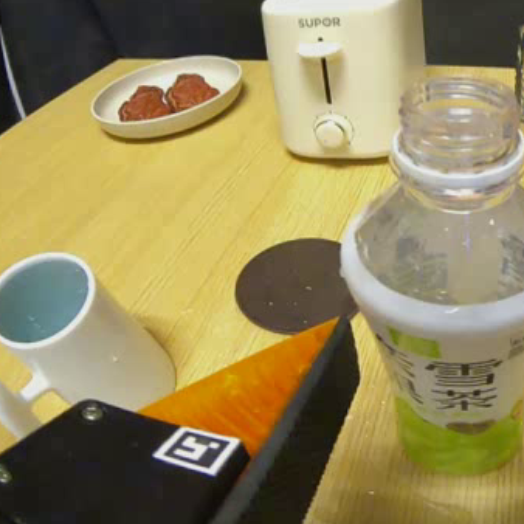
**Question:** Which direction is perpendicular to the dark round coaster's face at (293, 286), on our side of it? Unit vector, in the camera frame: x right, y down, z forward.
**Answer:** x=-0.31, y=-0.67, z=-0.67

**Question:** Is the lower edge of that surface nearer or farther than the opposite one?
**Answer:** Nearer.

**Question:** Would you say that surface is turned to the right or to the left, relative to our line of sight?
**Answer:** Left.

